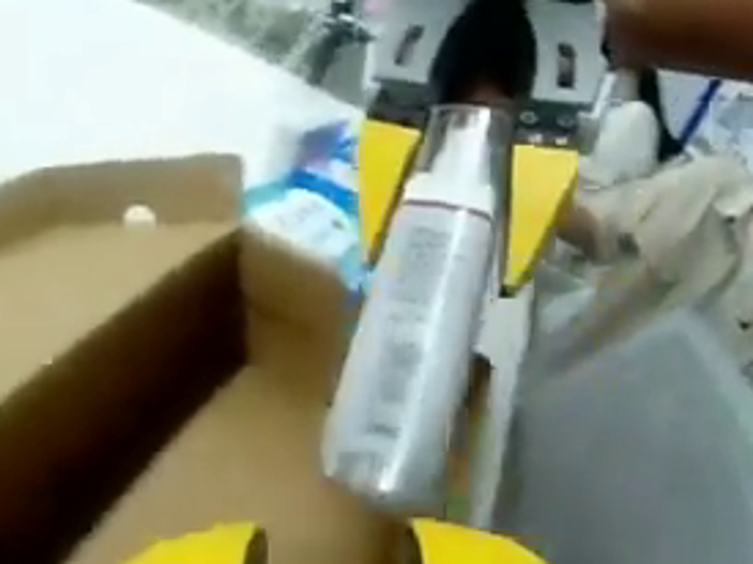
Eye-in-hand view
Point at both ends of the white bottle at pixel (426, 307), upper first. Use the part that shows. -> (475, 107) and (369, 506)
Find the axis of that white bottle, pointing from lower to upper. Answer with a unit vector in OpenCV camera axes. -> x=0.27, y=-0.85, z=0.45
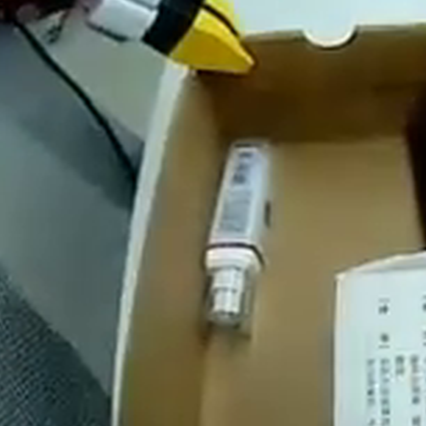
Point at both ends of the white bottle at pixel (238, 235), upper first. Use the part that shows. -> (252, 141) and (226, 328)
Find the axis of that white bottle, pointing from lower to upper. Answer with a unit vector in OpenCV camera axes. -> x=0.14, y=-0.83, z=0.54
